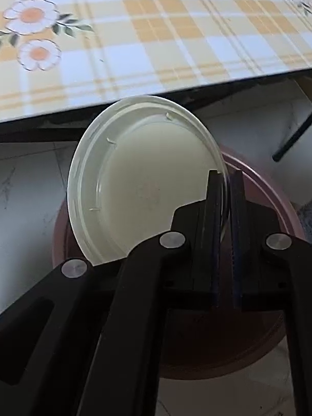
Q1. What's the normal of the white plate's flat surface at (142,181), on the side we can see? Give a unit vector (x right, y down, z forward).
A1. (-0.21, 0.05, -0.98)

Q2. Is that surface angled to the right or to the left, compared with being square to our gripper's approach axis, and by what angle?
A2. left by 1°

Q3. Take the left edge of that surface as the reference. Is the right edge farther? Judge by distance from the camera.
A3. no

